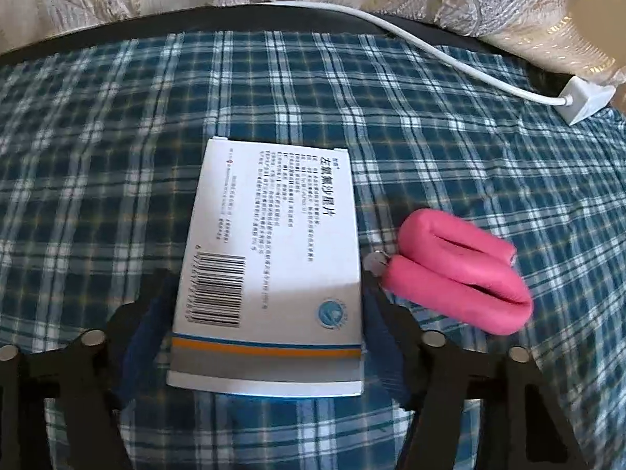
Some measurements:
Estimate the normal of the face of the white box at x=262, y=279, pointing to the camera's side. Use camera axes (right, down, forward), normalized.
(0.17, -0.44, -0.88)
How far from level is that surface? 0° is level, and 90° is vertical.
1 deg.
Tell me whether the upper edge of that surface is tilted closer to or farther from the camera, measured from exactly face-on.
Farther from the camera.
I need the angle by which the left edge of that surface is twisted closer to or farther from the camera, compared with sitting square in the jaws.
1 deg closer to the camera.
